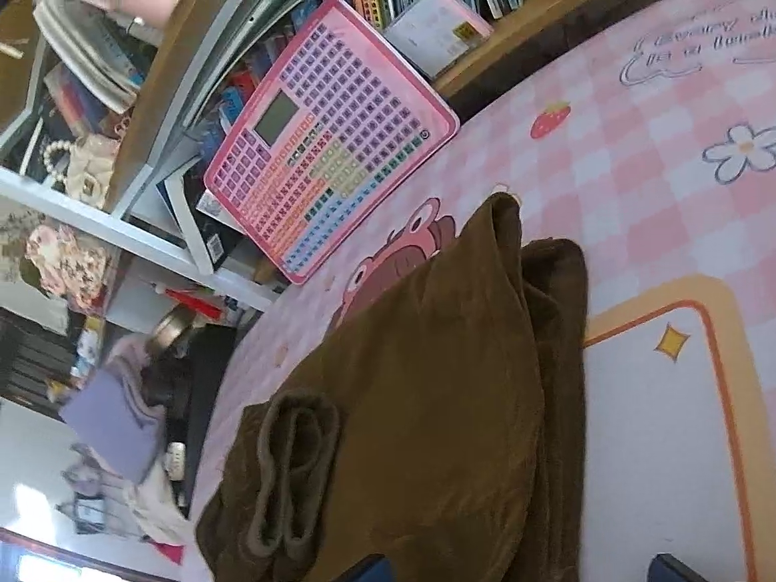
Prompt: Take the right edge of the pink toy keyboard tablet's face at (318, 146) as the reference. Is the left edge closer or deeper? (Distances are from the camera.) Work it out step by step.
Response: Normal (right, down, forward): x=-0.45, y=0.45, z=-0.77
Result: Deeper

